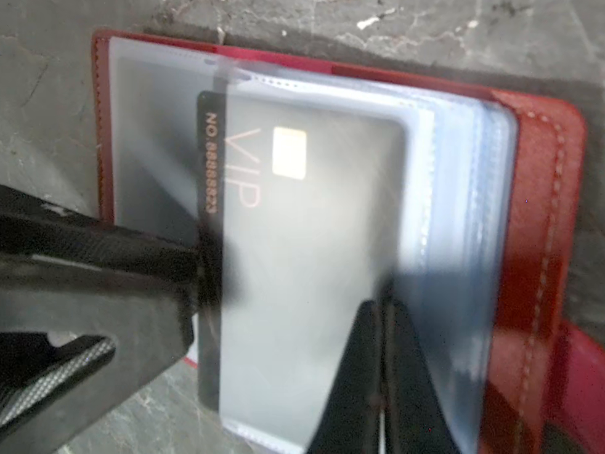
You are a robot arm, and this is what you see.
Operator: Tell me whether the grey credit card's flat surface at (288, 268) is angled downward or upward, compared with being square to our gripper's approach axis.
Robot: upward
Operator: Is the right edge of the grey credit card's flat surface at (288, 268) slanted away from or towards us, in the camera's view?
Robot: towards us
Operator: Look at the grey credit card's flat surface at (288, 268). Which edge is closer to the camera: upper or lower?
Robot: the upper edge
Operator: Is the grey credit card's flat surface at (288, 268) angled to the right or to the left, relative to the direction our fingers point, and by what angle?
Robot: to the left by 27°
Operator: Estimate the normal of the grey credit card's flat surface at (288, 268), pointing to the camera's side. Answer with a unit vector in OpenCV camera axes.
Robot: (-0.57, 0.35, -0.74)
